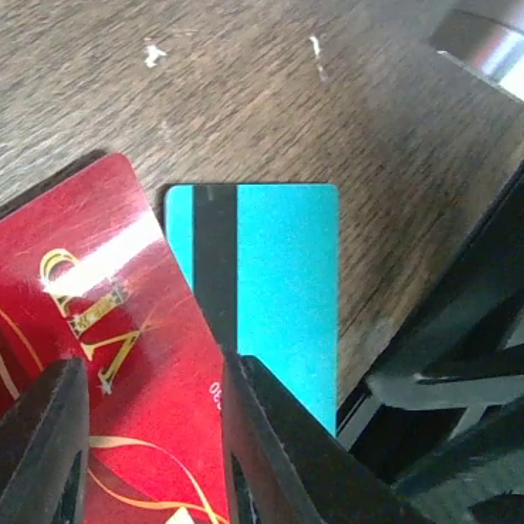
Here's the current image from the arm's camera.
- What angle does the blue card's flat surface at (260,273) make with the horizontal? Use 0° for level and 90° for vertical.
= 1 degree
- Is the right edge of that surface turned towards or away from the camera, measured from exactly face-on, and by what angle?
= Away from the camera by 45 degrees
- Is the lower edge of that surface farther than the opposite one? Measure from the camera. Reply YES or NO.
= YES
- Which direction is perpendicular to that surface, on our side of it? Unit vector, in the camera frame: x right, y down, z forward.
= (0.70, 0.13, -0.70)
